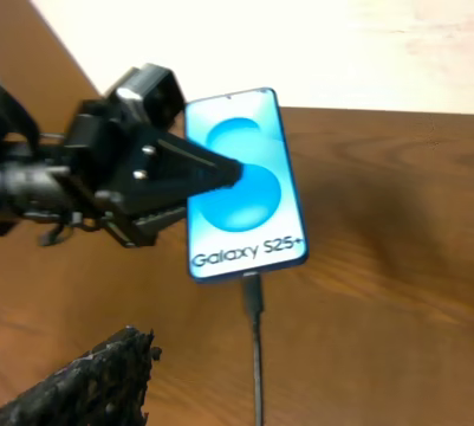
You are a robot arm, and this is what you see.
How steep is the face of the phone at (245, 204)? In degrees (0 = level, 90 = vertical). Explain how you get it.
Normal (right, down, forward): x=-0.23, y=-0.52, z=-0.82
Up: x=-0.39, y=-0.64, z=-0.67
Result: 14°

